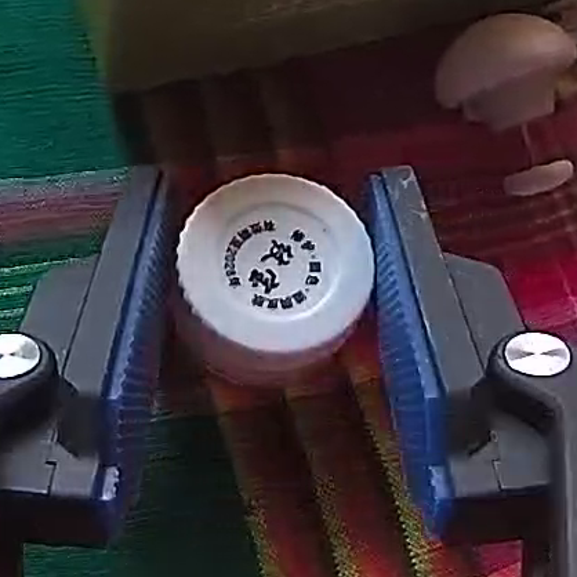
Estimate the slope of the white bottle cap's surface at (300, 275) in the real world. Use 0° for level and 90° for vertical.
6 degrees
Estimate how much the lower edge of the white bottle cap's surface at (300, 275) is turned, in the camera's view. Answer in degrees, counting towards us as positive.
17
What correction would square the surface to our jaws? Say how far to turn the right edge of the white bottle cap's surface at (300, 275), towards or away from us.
Turn it 5 degrees towards us
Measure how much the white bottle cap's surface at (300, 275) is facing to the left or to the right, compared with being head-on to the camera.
8 degrees right
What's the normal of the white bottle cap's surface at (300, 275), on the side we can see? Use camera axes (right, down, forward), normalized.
x=0.13, y=-0.27, z=-0.95
